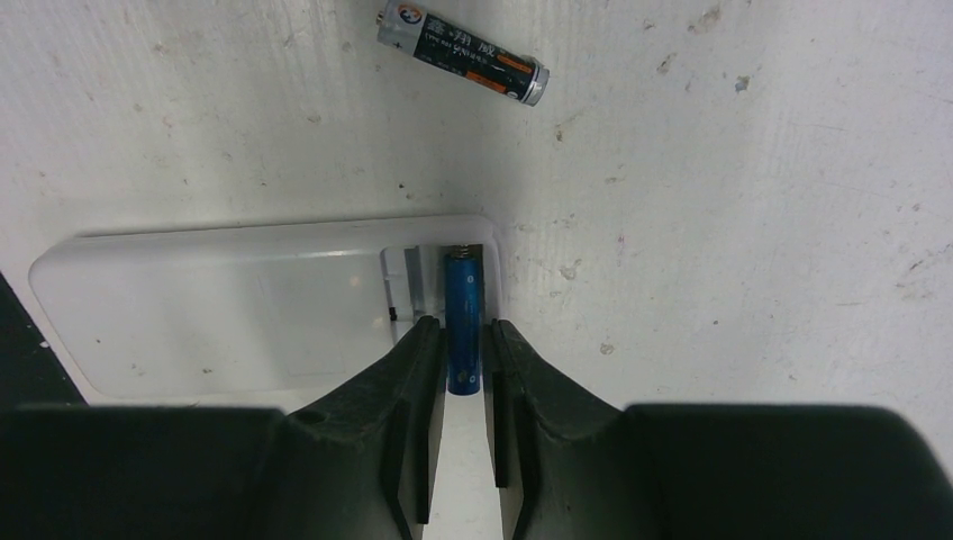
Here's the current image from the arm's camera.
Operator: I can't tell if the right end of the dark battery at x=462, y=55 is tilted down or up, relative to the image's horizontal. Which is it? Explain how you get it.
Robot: Ends: right x=544, y=88; left x=376, y=20
Result: down
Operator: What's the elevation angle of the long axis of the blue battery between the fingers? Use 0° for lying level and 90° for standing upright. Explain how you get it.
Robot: Ends: upper x=462, y=246; lower x=464, y=395
Axis, lower to upper (right, down, forward): (-0.01, -0.96, -0.28)
Up: (0.04, 0.52, -0.85)
Result: 15 degrees
